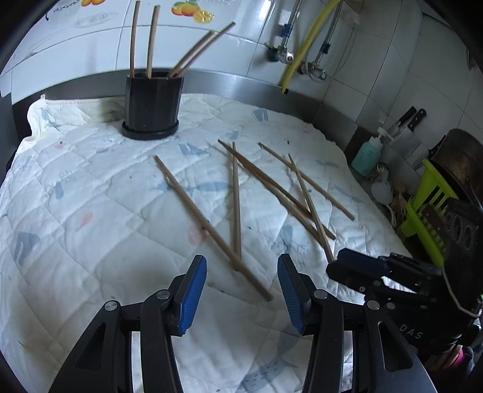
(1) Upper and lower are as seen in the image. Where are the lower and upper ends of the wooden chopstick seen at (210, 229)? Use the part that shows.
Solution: (270, 300) and (154, 155)
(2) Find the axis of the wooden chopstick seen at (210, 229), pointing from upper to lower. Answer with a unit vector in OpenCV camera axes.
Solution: [0.64, 0.63, -0.45]
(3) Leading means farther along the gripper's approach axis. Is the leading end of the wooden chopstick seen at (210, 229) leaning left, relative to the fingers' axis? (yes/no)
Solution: yes
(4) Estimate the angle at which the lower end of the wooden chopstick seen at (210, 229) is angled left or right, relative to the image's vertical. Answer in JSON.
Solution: {"direction": "right", "degrees": 39}
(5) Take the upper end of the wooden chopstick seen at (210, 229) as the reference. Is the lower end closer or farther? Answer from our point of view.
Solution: closer
